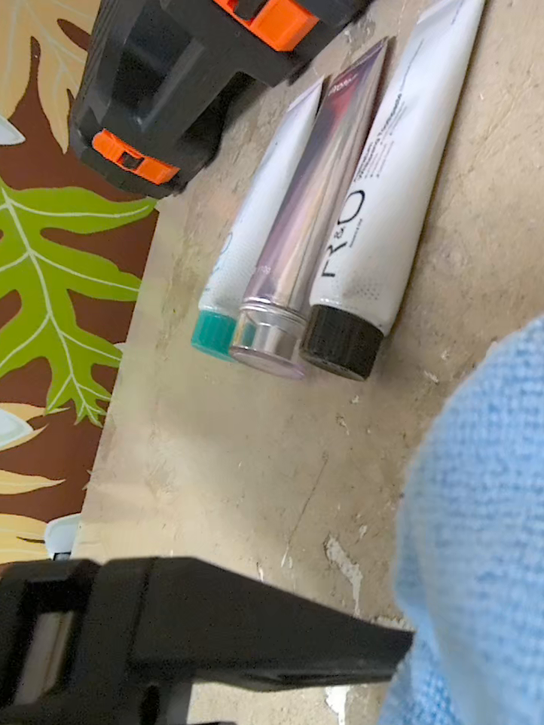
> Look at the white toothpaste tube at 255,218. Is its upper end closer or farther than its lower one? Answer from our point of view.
farther
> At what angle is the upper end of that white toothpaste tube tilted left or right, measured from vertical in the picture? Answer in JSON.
{"direction": "right", "degrees": 24}
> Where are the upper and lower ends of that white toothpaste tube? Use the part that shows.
317,78 and 197,349
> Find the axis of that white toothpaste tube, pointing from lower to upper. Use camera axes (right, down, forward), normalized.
[0.39, -0.91, 0.16]
